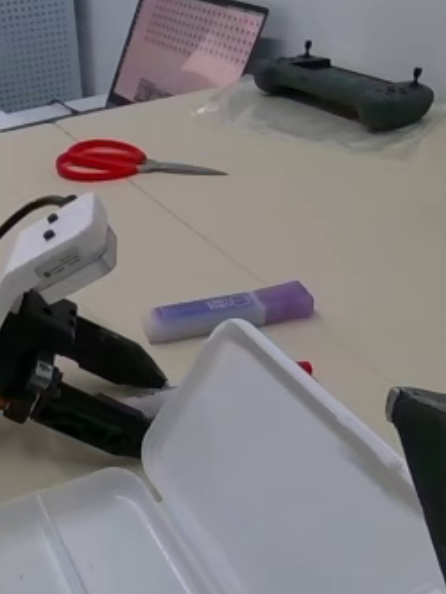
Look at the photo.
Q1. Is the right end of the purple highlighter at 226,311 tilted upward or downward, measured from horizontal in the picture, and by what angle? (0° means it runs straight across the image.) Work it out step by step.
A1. Ends: right 313,296; left 144,327
Result: up by 10 degrees

